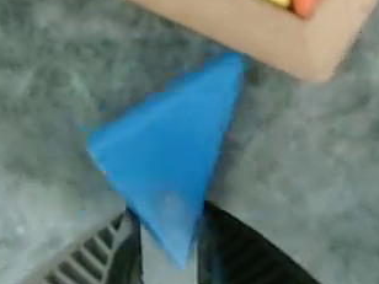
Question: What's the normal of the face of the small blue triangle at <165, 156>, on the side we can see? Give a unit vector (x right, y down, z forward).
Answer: [0.11, 0.39, -0.91]

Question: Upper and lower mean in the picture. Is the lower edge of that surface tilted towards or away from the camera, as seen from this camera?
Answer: Away

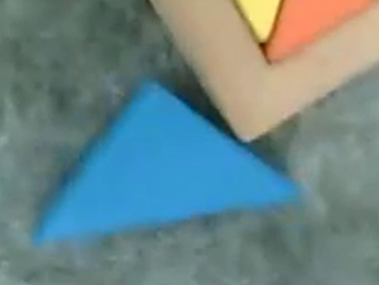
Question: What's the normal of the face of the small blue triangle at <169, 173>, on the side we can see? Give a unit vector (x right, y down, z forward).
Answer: [0.25, 0.20, -0.95]

